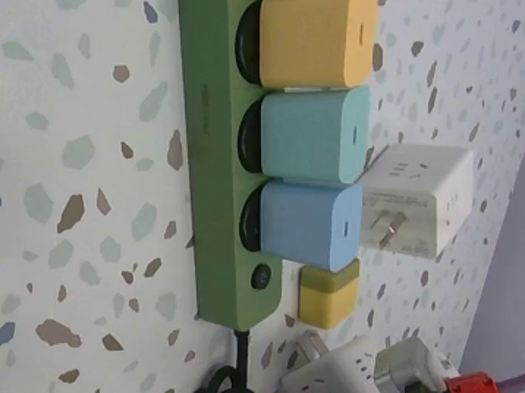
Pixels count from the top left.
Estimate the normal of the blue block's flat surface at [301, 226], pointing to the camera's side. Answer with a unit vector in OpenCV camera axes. [-0.54, 0.20, -0.81]
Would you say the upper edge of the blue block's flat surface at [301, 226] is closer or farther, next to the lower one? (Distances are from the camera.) closer
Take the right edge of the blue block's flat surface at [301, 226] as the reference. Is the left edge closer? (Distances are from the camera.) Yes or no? no
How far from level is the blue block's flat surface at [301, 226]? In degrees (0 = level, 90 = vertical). 89°
